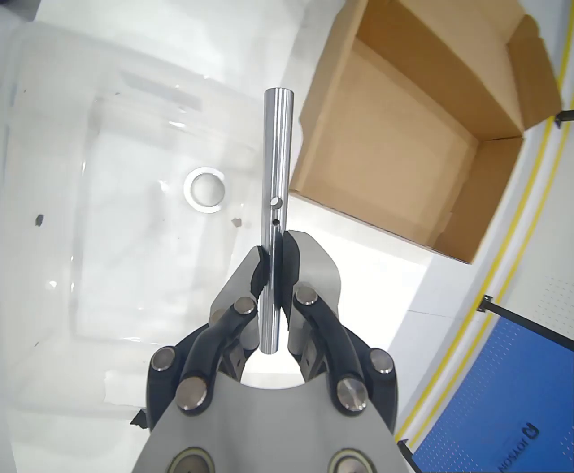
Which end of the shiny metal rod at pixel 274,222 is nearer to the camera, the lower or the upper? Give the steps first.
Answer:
Ends: lower 270,354; upper 278,87
Axis, upper to lower (right, down, forward): [-0.05, 0.97, 0.24]
Result: upper
